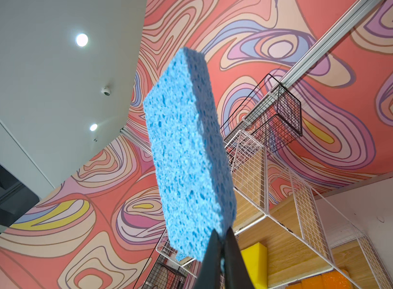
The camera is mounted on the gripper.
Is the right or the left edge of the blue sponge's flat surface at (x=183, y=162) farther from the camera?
The left edge
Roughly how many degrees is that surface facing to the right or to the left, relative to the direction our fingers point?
To the left by 44 deg
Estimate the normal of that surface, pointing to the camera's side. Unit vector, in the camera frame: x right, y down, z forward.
x=-0.77, y=0.11, z=-0.63
